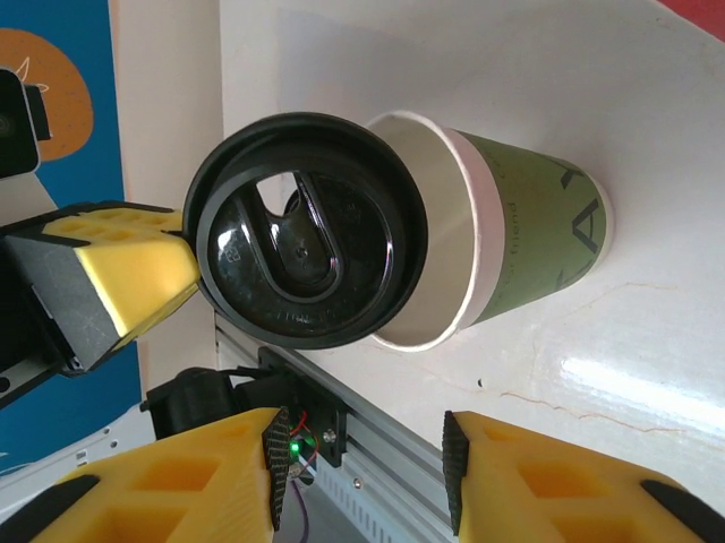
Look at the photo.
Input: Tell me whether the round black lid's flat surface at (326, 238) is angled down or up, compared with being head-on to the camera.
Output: Down
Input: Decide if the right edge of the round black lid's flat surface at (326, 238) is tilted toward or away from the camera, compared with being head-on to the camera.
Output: Toward the camera
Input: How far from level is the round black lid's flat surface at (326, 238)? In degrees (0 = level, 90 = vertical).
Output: 51 deg
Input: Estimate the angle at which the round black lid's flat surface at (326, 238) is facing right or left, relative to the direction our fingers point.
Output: Left by 4 deg
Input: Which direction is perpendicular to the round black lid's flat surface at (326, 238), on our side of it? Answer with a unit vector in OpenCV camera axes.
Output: [-0.07, 0.25, -0.97]
